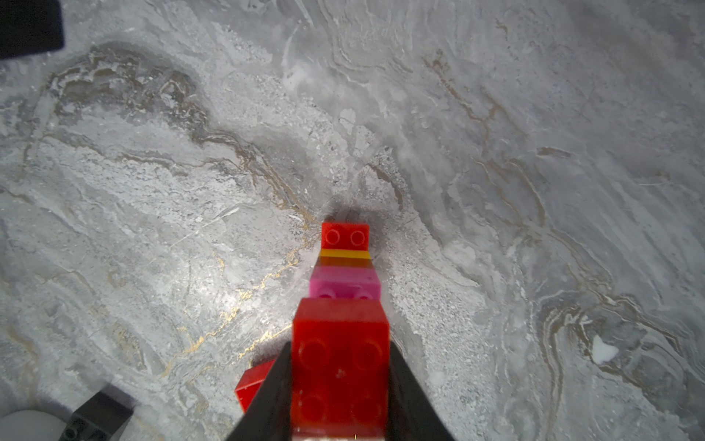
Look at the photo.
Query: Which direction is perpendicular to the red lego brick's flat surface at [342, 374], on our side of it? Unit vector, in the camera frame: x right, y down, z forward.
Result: [0.02, -0.09, -1.00]
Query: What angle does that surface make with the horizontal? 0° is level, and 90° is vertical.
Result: 11 deg
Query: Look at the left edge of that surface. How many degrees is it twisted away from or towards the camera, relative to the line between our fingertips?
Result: Away from the camera by 1 deg
